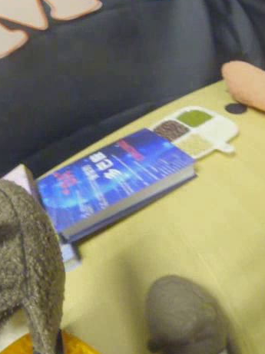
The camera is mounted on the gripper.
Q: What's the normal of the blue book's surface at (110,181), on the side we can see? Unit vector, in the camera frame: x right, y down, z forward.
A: x=-0.23, y=-0.74, z=-0.63
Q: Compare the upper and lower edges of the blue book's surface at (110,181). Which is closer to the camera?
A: Lower.
